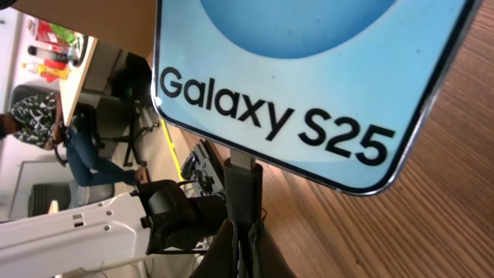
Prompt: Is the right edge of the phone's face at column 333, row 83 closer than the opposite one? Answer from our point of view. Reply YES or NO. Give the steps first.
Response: Normal (right, down, forward): [-0.51, 0.24, -0.83]
Result: YES

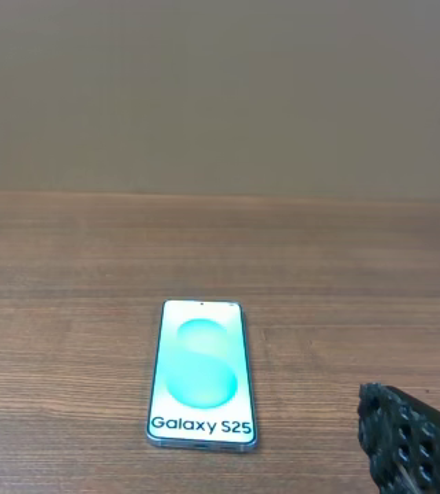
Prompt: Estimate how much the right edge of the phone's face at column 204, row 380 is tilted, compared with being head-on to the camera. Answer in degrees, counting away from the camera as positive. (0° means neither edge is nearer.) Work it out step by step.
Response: Normal (right, down, forward): [0.06, -0.87, -0.48]
Result: 4

